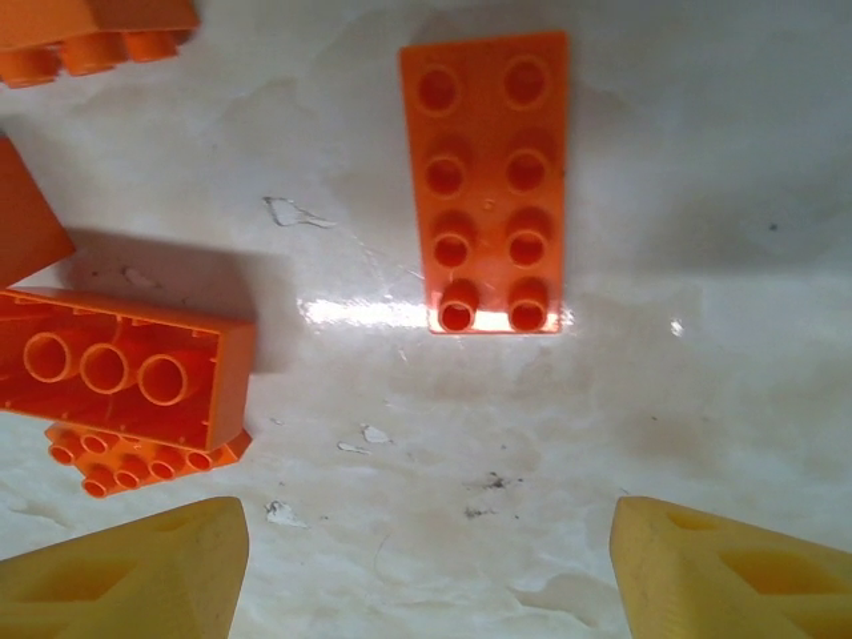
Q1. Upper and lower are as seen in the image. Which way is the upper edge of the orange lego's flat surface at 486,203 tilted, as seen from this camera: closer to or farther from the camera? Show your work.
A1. Normal (right, down, forward): x=-0.14, y=0.47, z=-0.87
Result: Closer.

